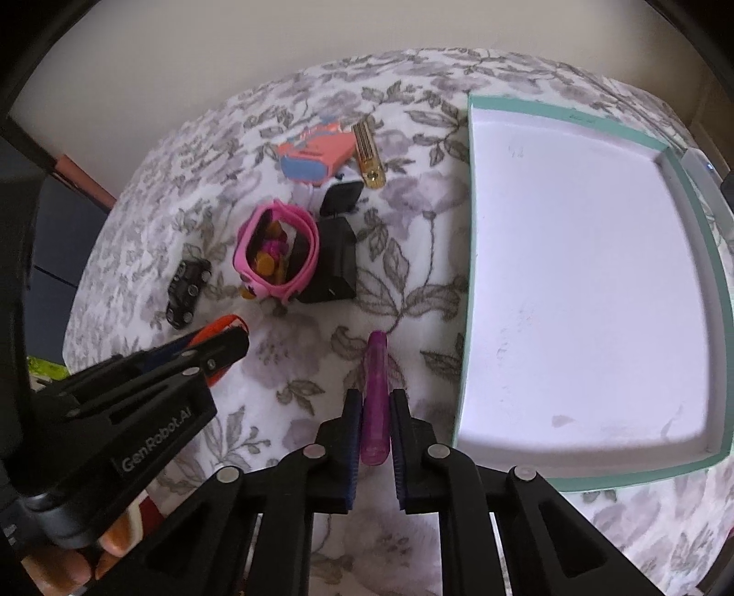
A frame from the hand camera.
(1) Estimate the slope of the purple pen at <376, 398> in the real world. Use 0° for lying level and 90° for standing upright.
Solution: 44 degrees
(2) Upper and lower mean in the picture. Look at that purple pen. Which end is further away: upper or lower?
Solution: Upper
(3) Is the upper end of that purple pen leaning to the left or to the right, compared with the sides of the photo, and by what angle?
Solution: Right by 1 degree
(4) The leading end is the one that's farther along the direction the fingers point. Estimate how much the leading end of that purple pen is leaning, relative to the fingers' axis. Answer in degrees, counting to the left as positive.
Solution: -1
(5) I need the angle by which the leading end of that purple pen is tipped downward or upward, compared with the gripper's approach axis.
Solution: Up by 13 degrees
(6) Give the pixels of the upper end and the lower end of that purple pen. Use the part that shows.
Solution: <377, 330> and <375, 466>
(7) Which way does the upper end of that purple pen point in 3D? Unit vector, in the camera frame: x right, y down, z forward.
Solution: (0.04, -0.38, 0.92)
